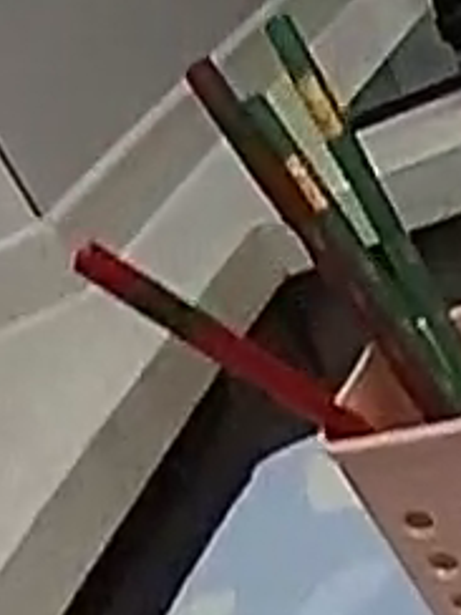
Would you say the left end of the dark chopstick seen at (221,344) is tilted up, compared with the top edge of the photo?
Yep.

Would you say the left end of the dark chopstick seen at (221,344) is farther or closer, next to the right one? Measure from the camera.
Closer.

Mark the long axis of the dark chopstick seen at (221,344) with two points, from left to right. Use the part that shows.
(75,251) and (369,437)

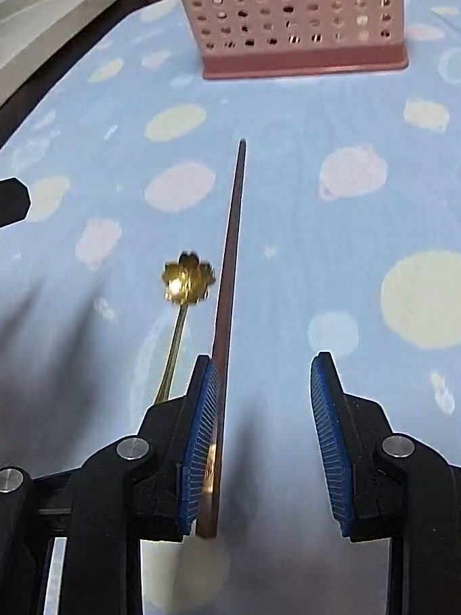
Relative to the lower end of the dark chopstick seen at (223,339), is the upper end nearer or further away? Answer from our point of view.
Further away.

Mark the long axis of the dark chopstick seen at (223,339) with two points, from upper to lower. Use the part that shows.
(241,139) and (210,538)

